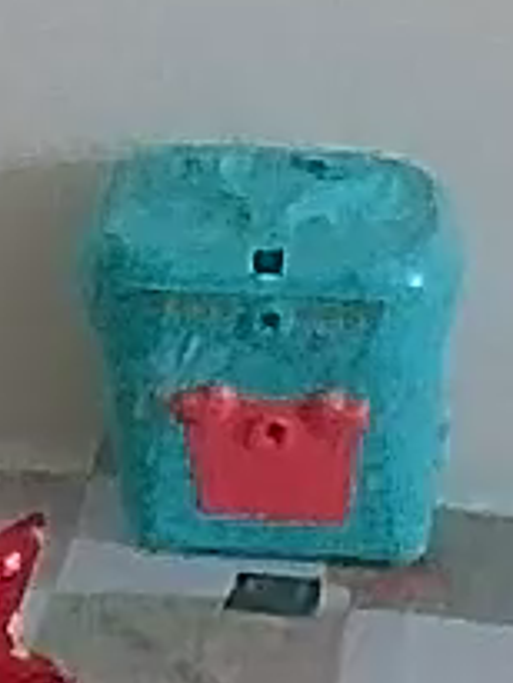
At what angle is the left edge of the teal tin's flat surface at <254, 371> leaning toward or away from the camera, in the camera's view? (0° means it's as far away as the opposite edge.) 4° away
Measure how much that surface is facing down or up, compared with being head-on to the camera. 29° down
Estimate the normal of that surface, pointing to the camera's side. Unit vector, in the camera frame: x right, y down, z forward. (-0.06, 0.47, -0.88)
